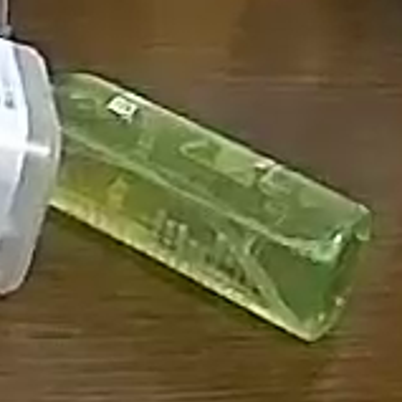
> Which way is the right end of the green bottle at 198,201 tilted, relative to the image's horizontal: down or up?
down
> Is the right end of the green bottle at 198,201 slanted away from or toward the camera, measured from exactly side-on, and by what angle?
toward by 17 deg
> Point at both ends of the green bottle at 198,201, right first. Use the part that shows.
357,287 and 37,119
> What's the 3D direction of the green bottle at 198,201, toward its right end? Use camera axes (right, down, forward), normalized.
(0.86, 0.42, -0.29)
